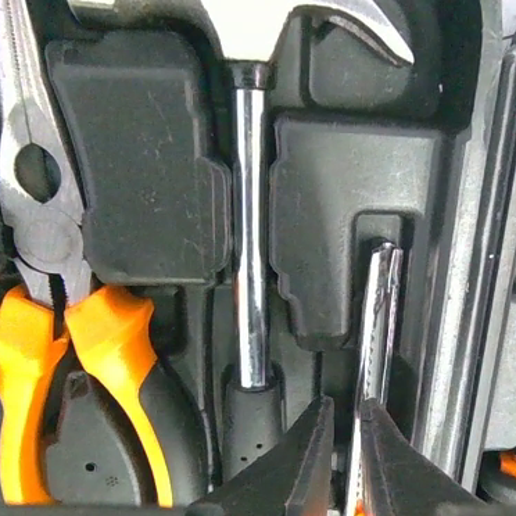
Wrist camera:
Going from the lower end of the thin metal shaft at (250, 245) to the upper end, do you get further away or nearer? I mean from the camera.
Nearer
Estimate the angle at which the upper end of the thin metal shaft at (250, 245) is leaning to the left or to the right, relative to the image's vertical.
Left by 1°
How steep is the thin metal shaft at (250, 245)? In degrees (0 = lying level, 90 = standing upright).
4°
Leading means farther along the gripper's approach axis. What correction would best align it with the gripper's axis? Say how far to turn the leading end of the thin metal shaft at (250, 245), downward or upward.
Turn it down by 67°
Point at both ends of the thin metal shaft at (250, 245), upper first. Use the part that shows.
(247, 88) and (253, 389)
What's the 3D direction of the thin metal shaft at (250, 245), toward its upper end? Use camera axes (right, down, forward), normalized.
[0.00, -0.95, -0.33]
